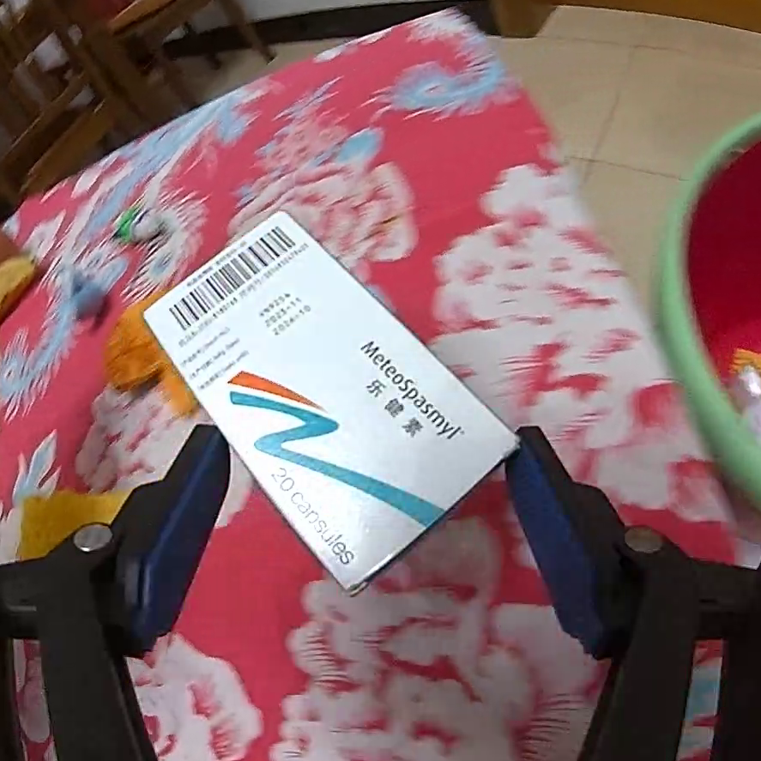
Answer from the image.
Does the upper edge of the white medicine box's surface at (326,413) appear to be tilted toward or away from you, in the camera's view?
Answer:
away
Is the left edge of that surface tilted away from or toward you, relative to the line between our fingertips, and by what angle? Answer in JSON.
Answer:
{"direction": "away", "degrees": 6}
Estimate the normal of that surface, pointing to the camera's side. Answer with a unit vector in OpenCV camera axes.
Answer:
(-0.07, -0.35, -0.94)
